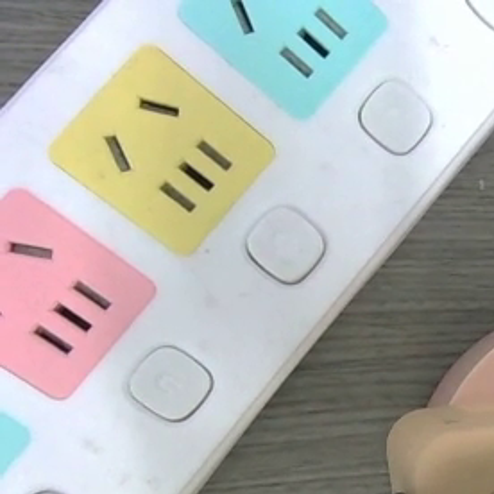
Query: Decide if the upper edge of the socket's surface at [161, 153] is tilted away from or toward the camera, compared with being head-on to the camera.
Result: Away from the camera
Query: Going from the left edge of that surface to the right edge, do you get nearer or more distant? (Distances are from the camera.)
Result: Nearer
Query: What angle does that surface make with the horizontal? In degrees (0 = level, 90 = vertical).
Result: 1°
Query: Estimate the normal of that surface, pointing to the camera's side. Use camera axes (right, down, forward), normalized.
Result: [-0.08, -0.13, -0.99]
